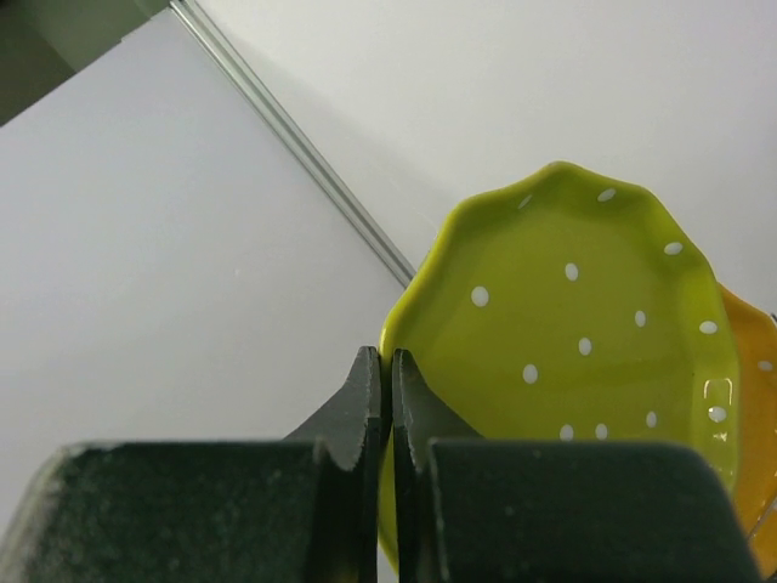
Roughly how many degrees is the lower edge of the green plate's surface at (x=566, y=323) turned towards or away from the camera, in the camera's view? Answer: Towards the camera by 5°.
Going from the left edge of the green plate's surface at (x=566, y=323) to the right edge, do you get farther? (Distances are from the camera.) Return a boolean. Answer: True
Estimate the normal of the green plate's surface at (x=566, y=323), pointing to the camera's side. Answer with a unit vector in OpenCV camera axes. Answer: [0.41, -0.11, -0.90]
